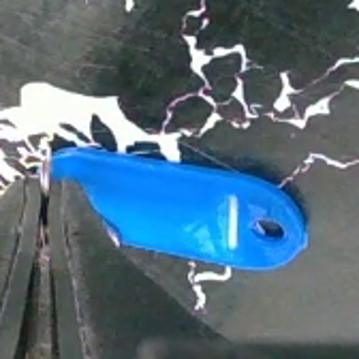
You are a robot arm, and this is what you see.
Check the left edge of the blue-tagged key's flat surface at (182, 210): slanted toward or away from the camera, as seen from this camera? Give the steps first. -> Normal (right, down, forward): (-0.23, 0.56, -0.79)
Result: away
